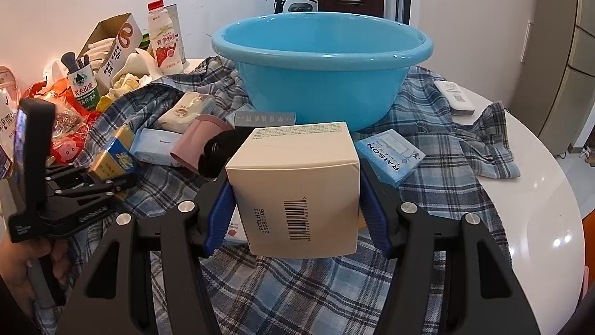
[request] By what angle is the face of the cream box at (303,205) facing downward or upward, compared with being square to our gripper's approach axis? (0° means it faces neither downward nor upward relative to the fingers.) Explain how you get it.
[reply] Normal (right, down, forward): x=-0.07, y=0.46, z=-0.89
Fingers: x=0.00, y=-0.52, z=0.86
Result: Up by 4 degrees.
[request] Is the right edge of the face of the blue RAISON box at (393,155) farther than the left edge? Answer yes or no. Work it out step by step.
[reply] Normal (right, down, forward): x=0.30, y=-0.70, z=-0.65
Result: Yes.
